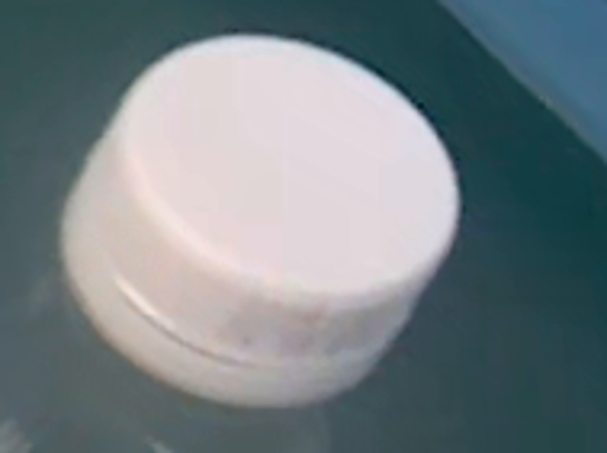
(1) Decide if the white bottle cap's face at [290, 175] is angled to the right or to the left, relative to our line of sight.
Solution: to the right
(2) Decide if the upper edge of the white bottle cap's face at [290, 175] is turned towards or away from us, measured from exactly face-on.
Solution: away from us
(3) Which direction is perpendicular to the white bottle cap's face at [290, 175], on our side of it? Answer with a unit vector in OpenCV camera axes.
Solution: (0.43, -0.53, -0.73)
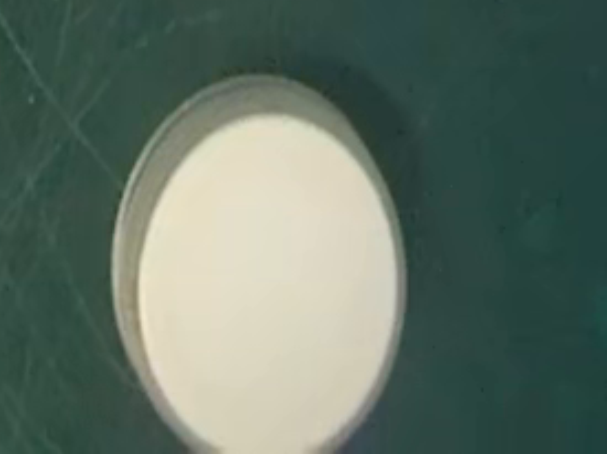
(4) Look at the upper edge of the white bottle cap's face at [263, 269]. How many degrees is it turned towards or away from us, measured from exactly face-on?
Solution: towards us by 13 deg
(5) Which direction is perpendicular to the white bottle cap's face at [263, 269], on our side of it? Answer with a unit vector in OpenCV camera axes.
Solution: (0.20, 0.20, -0.96)
